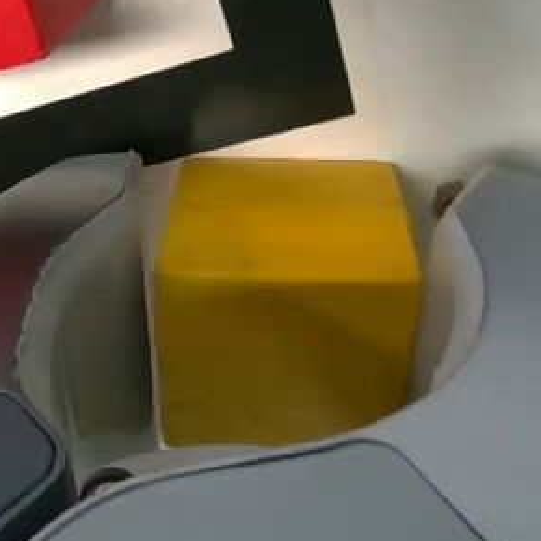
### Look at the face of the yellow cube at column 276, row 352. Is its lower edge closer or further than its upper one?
further

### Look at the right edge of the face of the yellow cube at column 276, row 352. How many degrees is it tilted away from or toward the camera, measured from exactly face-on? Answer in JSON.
{"direction": "away", "degrees": 1}

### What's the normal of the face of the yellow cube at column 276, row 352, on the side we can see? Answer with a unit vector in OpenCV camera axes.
x=0.01, y=0.51, z=-0.86

